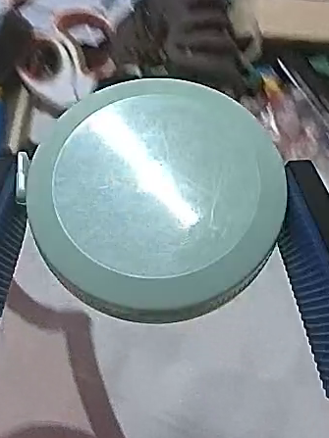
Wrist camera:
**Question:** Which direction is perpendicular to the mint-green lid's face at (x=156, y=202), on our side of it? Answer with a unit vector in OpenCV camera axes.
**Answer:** [0.00, -0.38, -0.93]

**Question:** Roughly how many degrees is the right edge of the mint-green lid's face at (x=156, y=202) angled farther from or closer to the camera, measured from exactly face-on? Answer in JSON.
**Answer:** {"direction": "closer", "degrees": 1}

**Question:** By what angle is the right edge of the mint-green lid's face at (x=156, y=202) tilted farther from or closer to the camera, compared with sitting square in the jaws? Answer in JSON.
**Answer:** {"direction": "closer", "degrees": 1}

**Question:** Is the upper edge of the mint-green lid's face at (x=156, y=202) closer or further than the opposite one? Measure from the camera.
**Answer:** further

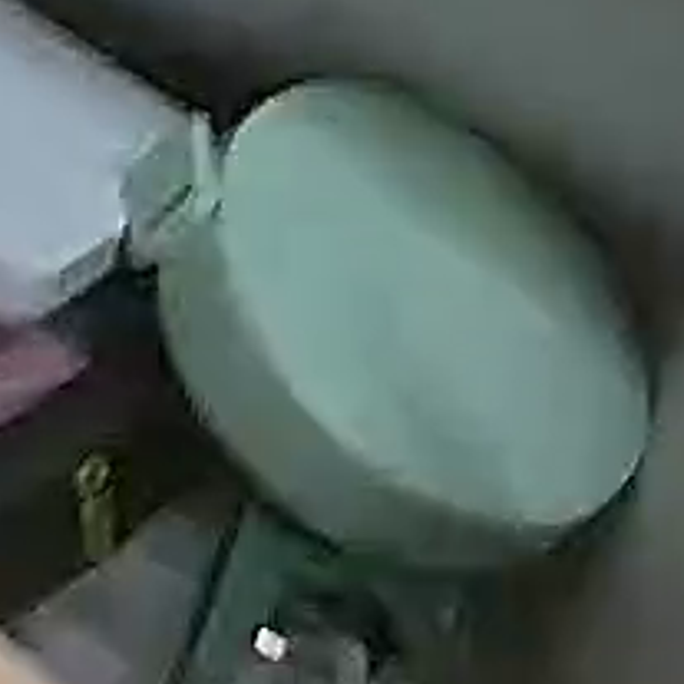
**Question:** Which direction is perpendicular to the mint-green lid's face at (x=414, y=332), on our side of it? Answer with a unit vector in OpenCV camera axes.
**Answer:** [0.50, -0.45, -0.73]

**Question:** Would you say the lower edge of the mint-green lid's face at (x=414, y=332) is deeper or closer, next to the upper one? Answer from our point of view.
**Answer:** closer

